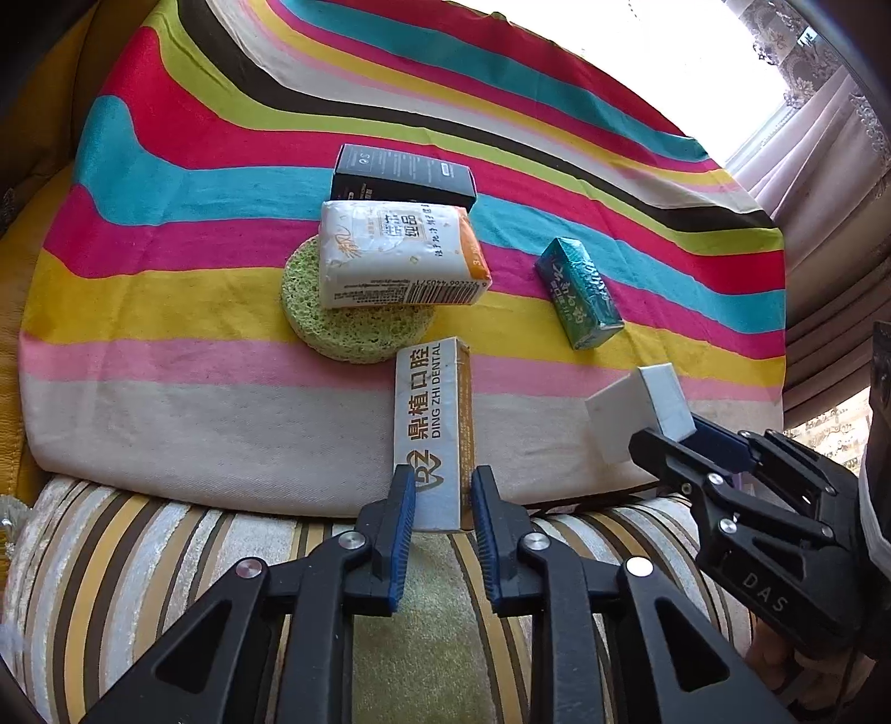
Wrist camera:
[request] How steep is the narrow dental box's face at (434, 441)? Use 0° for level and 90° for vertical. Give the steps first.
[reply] Normal (right, down, forward): x=-0.52, y=-0.43, z=-0.74
Up: x=0.33, y=-0.44, z=-0.84
Result: 50 degrees
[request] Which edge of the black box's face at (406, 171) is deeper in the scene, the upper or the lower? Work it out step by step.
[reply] Normal (right, down, forward): x=0.33, y=-0.41, z=-0.85
Result: Upper
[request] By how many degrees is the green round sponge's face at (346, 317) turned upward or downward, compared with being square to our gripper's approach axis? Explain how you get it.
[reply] Normal (right, down, forward): x=0.33, y=-0.42, z=-0.85
Fingers: x=-0.03, y=-0.20, z=0.98
Result: 38 degrees up
